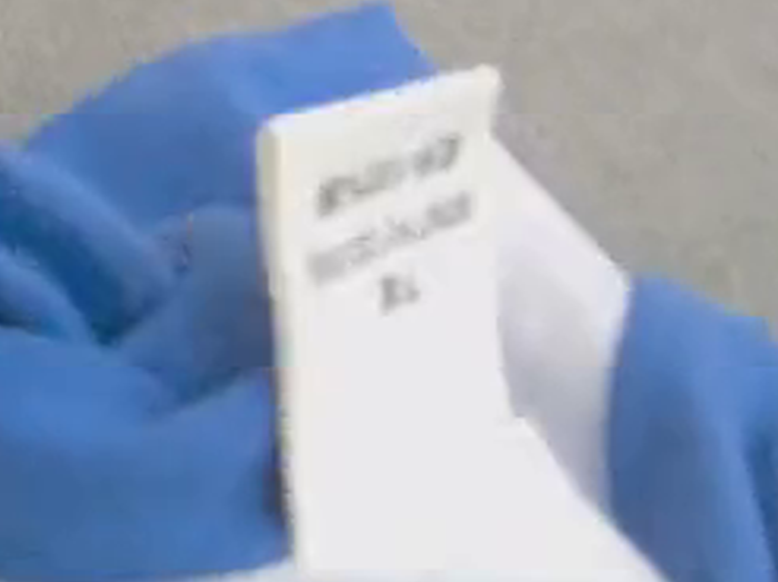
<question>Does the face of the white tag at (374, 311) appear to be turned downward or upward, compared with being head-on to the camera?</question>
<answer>Downward</answer>
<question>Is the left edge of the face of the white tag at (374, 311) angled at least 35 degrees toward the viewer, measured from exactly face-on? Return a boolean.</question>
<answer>True</answer>
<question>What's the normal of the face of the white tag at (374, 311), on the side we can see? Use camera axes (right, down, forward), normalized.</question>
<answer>(0.84, 0.09, -0.54)</answer>
